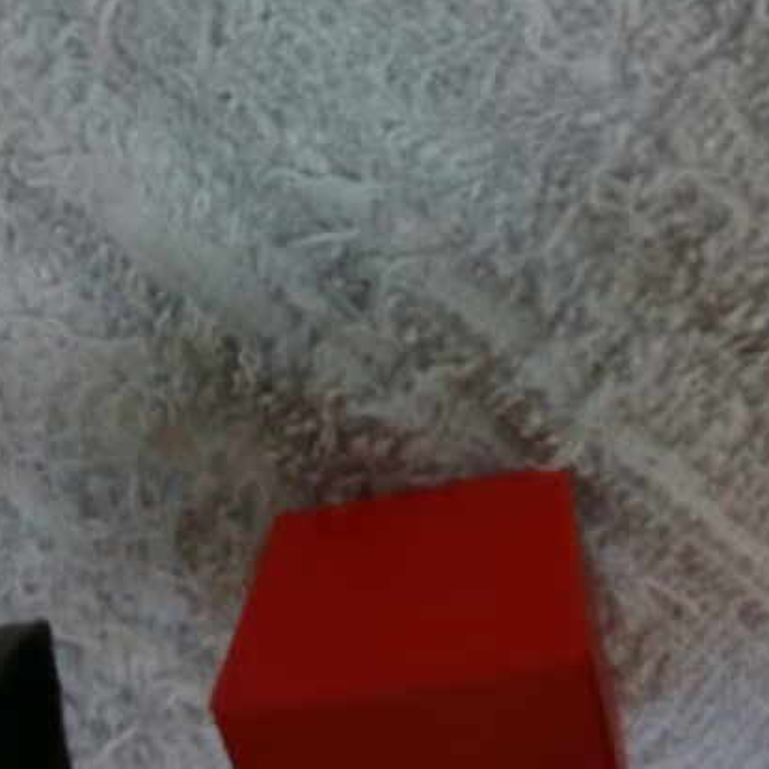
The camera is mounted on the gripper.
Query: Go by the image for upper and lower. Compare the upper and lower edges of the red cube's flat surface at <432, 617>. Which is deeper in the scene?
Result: upper
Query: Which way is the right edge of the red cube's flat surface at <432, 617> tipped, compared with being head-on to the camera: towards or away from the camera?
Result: towards
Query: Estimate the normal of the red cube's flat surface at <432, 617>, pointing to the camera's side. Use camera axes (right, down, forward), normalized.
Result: (-0.18, -0.90, -0.40)
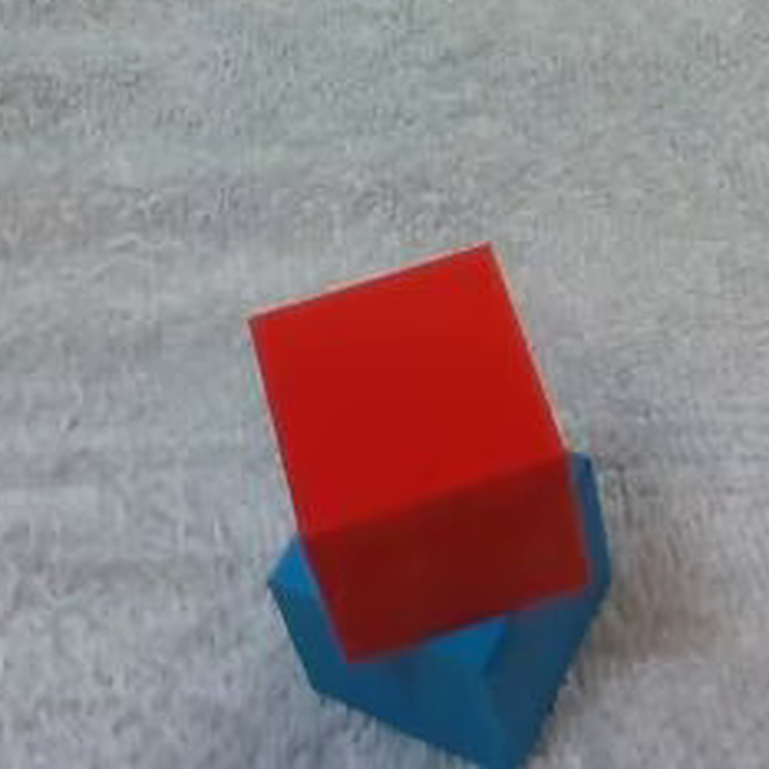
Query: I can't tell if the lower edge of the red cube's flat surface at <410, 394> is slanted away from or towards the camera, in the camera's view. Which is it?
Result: towards
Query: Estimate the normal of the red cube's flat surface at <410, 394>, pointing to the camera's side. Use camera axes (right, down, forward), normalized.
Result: (-0.14, -0.50, -0.85)
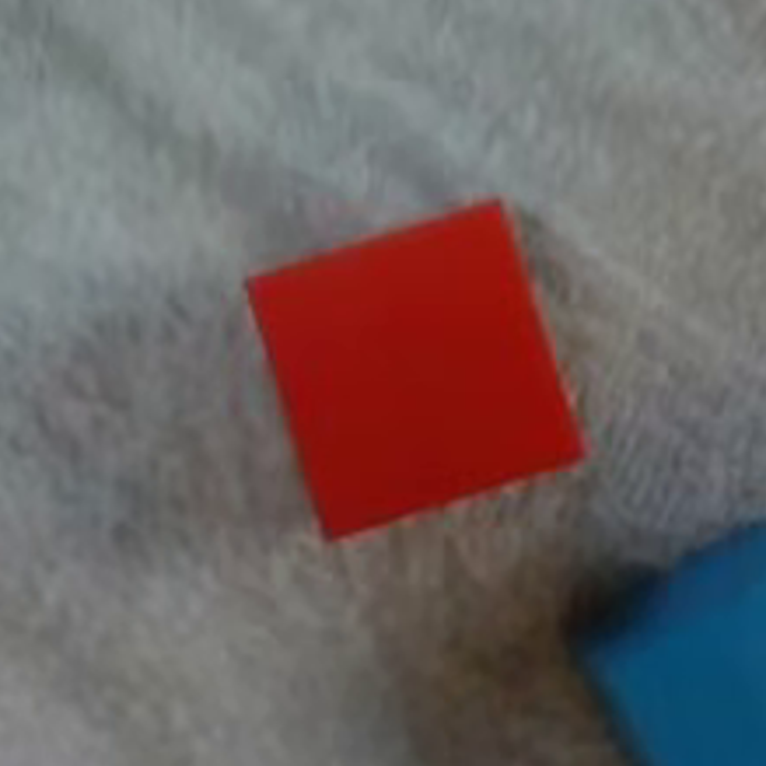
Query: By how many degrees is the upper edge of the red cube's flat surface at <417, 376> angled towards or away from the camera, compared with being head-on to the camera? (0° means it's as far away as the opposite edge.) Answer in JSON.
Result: {"direction": "towards", "degrees": 1}
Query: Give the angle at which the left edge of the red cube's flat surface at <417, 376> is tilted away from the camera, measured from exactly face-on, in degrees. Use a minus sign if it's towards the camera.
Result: -4
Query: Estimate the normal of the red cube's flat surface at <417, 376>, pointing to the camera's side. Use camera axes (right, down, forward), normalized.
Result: (0.06, 0.02, -1.00)
